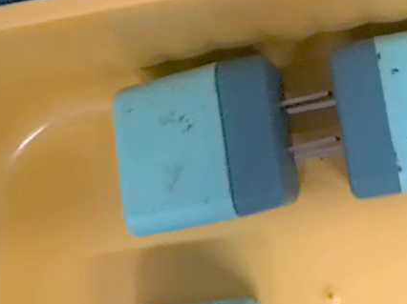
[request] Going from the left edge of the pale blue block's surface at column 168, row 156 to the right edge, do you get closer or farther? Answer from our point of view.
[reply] Closer.
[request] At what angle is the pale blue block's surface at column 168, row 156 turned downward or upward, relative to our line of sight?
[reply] 0 degrees.
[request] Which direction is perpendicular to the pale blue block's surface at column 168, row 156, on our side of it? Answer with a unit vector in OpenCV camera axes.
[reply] (-0.35, 0.00, -0.94)
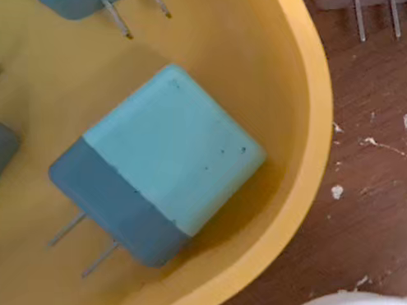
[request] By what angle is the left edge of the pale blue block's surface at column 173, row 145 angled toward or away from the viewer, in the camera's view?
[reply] 8 degrees away from the viewer.
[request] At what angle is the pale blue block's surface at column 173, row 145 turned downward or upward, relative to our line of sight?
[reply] 1 degree upward.
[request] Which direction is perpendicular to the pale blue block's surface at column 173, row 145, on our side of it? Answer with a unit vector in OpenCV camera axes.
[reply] (-0.09, 0.00, -1.00)
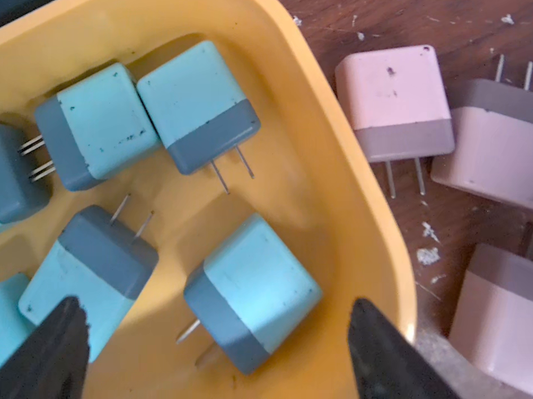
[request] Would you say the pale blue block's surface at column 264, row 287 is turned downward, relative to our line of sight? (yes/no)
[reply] Yes.
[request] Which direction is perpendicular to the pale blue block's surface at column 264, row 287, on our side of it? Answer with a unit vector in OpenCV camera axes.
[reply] (0.12, 0.11, -0.99)
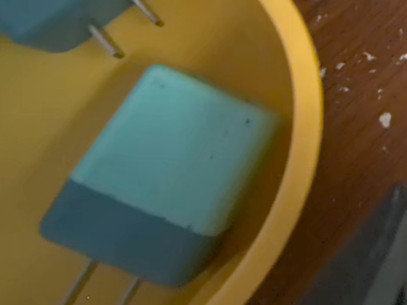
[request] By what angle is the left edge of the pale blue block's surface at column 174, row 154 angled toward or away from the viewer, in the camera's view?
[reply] 17 degrees away from the viewer.
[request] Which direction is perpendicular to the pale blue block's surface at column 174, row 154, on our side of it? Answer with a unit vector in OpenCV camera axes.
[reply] (-0.26, 0.04, -0.97)
